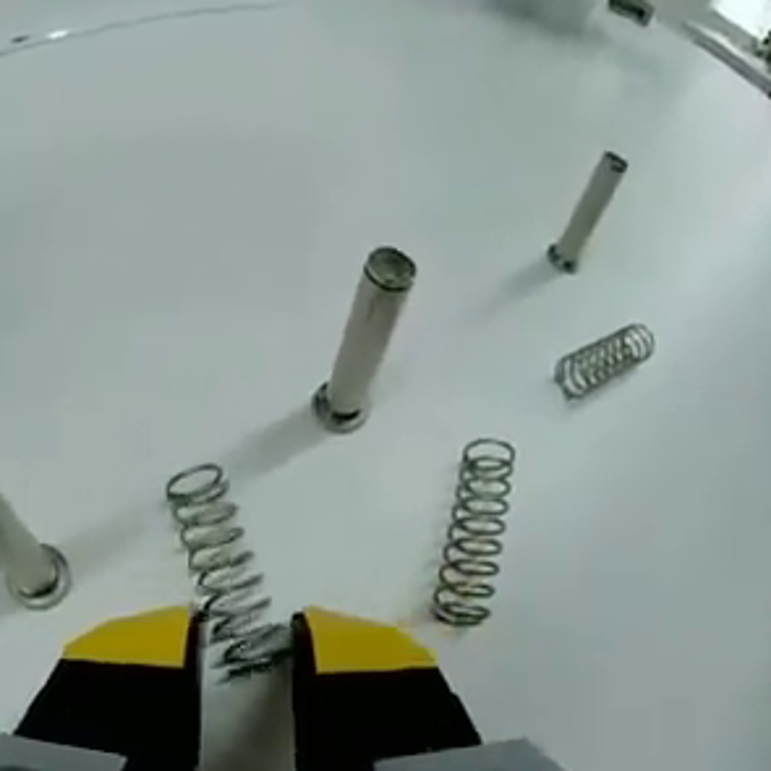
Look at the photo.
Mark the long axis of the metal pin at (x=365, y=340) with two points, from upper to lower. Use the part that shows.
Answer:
(x=397, y=250) and (x=331, y=430)
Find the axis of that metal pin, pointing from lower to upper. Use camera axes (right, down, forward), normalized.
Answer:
(0.27, -0.57, -0.78)
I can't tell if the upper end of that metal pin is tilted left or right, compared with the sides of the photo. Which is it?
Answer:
right
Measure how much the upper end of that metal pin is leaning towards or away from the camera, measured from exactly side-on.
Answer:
49° towards
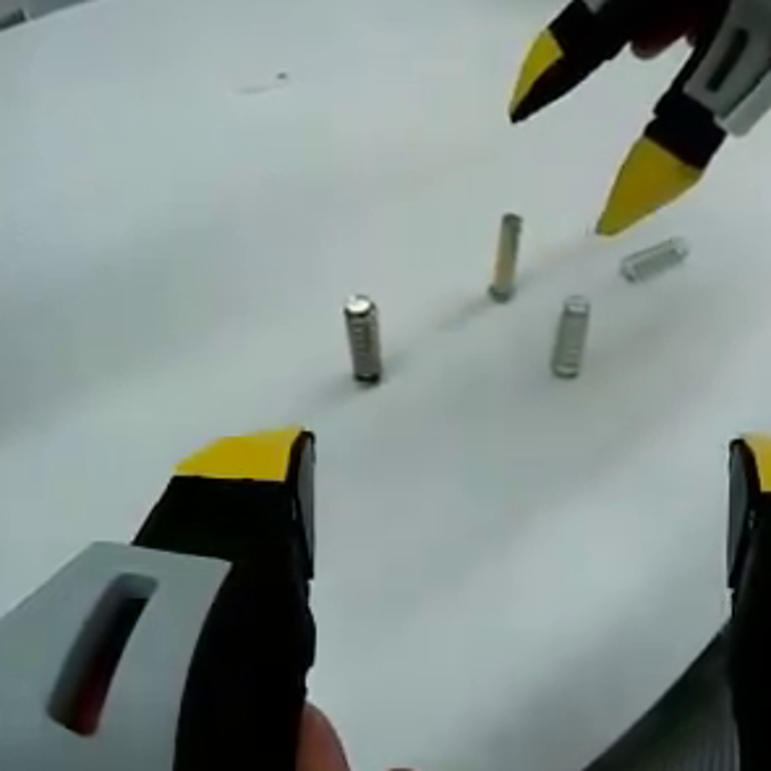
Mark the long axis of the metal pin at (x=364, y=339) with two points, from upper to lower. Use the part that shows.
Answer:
(x=359, y=296) and (x=371, y=383)
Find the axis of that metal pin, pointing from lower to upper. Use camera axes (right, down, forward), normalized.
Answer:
(-0.06, -0.57, -0.82)
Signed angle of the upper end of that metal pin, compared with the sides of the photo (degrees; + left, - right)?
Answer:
8
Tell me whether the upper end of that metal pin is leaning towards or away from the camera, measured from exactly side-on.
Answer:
towards
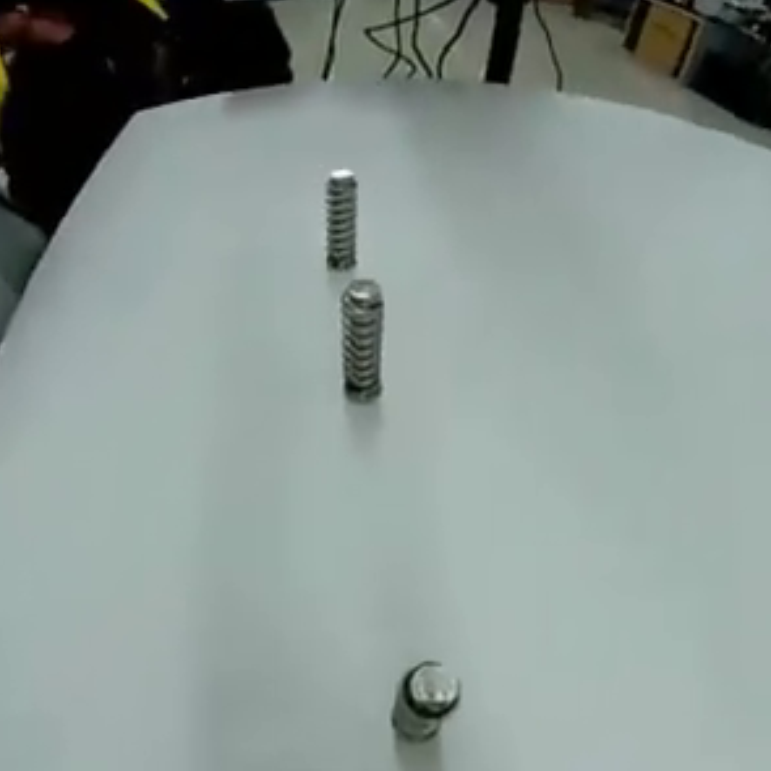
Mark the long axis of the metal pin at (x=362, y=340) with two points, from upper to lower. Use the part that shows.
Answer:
(x=363, y=280) and (x=362, y=401)
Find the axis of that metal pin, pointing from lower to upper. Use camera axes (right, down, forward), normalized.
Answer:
(0.03, -0.67, -0.74)
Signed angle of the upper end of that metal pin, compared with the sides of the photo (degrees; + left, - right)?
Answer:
0
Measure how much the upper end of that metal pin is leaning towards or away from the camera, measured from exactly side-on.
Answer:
44° towards
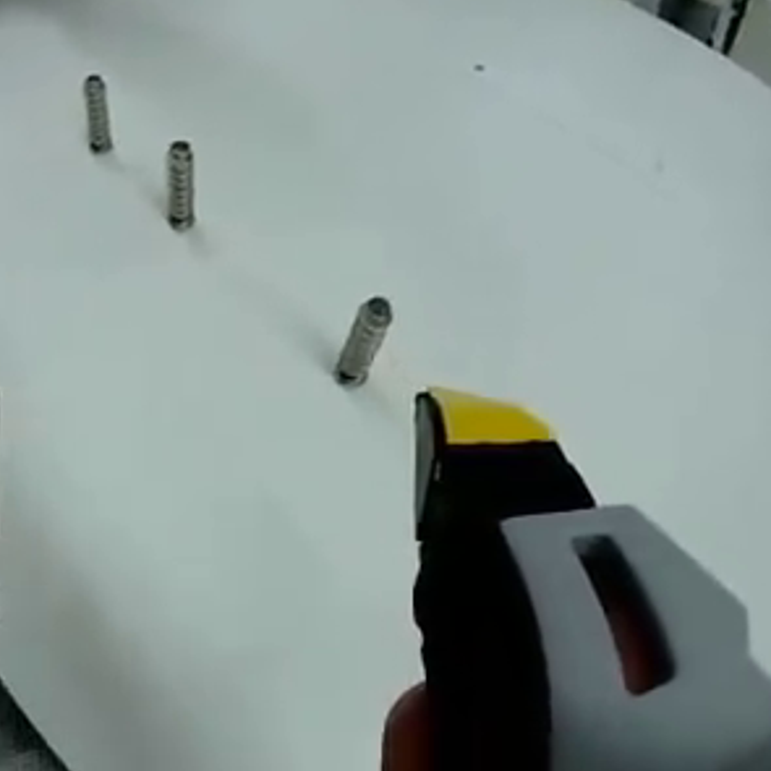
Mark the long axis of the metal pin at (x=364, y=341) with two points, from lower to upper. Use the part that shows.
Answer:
(x=345, y=385) and (x=382, y=297)
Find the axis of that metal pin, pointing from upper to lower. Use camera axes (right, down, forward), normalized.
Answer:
(-0.26, 0.50, 0.83)
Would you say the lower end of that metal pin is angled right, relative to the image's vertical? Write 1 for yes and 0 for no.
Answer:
0
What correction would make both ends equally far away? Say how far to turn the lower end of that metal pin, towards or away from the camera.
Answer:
turn it 53° towards the camera
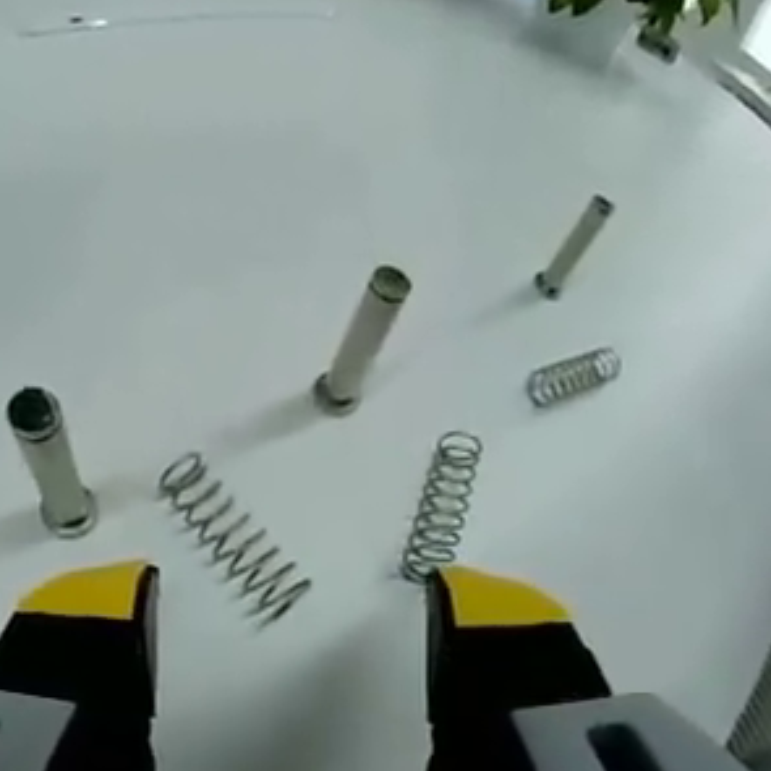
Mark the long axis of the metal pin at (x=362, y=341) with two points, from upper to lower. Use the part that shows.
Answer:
(x=397, y=269) and (x=327, y=412)
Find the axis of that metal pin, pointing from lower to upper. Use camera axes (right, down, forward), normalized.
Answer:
(0.33, -0.55, -0.76)
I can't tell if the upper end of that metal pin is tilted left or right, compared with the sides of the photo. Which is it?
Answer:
right
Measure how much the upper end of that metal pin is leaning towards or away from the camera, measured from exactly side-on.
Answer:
48° towards
